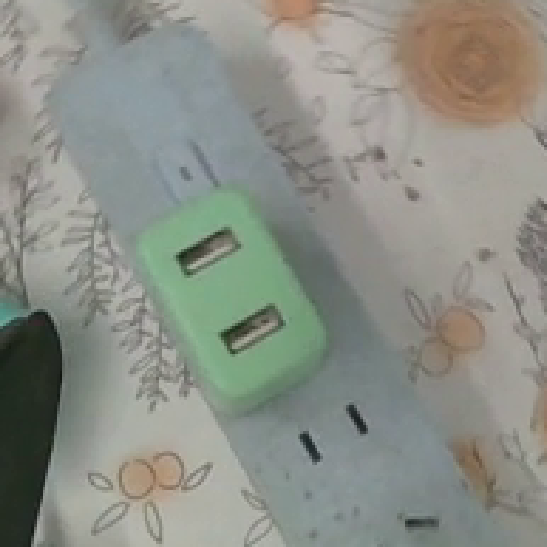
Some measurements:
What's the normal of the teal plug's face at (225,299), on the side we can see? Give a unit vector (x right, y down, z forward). x=0.05, y=-0.19, z=-0.98
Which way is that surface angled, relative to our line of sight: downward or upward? up
